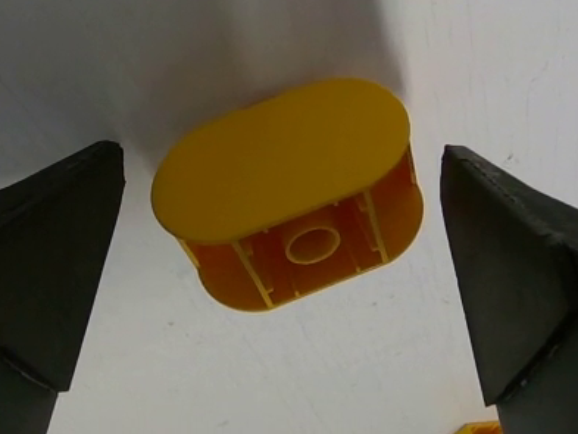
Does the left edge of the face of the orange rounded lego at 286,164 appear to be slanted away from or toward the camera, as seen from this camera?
Away.
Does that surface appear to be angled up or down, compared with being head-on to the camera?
Up.
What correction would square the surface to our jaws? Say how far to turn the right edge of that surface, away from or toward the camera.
Turn it away from the camera by 12 degrees.
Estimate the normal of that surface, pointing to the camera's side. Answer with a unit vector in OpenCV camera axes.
x=-0.22, y=-0.61, z=-0.76
